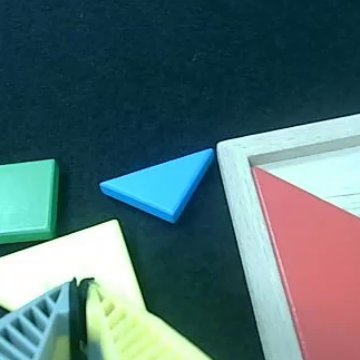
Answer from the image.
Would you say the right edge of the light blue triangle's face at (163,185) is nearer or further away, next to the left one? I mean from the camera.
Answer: Nearer
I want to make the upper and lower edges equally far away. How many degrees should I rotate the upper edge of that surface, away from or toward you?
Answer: Turn it toward me by 37°
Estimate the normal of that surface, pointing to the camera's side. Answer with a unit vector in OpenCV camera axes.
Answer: (-0.10, -0.60, -0.79)
